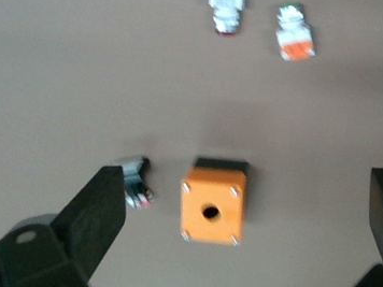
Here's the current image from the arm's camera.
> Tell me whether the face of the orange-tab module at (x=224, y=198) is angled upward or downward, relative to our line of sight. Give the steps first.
Normal (right, down, forward): [-0.25, 0.43, -0.87]
Result: Down.
